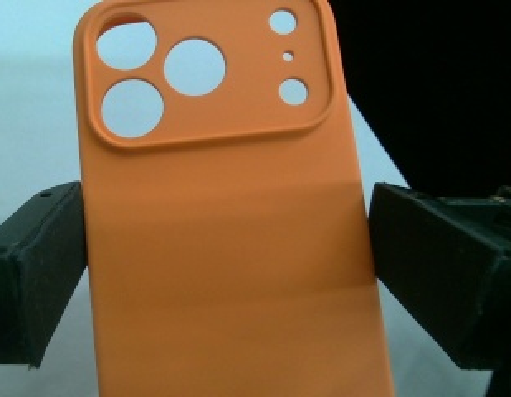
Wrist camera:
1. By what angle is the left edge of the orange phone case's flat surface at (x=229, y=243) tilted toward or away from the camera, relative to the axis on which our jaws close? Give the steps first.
Normal (right, down, forward): x=0.17, y=-0.10, z=-0.98
Line between the fingertips: x=0.98, y=0.00, z=0.18
Result: away by 1 degree
